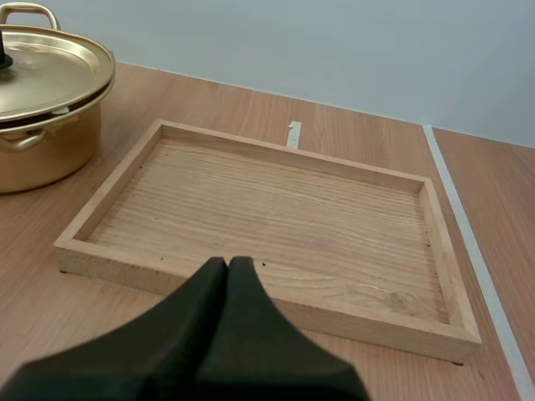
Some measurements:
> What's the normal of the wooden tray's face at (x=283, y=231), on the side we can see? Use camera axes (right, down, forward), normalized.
x=0.15, y=-0.72, z=-0.67
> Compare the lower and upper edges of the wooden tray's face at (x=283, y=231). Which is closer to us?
Lower.
